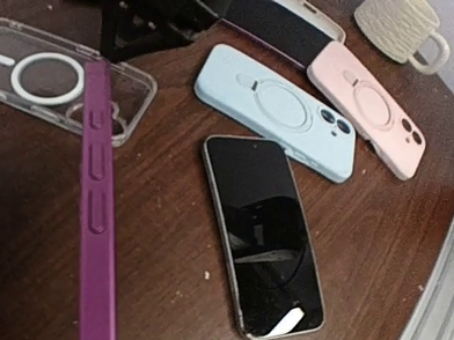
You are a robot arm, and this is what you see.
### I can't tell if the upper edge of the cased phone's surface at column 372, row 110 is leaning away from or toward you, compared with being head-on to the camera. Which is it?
Away

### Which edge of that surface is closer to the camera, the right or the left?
Left

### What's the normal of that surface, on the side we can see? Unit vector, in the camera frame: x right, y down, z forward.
[0.38, -0.34, -0.86]

